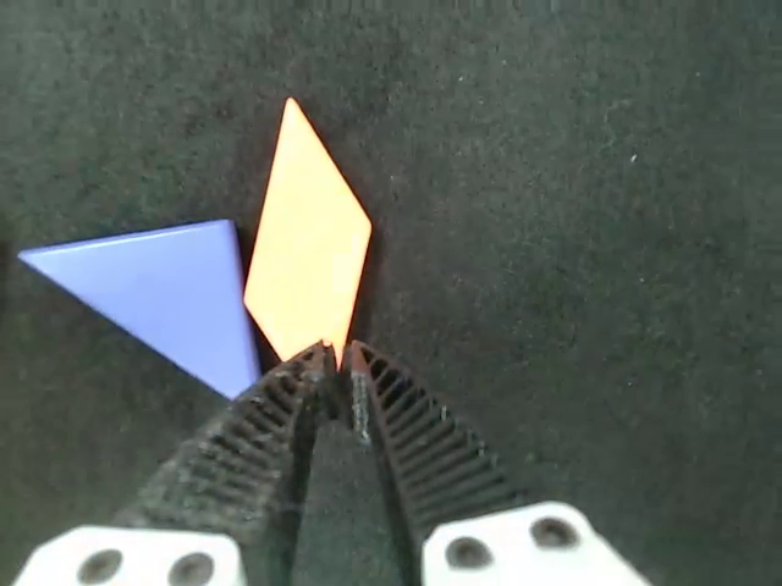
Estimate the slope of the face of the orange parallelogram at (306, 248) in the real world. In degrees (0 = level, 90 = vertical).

8 degrees.

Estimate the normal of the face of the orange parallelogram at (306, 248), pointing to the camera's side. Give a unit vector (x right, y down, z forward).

[-0.05, 0.06, -1.00]

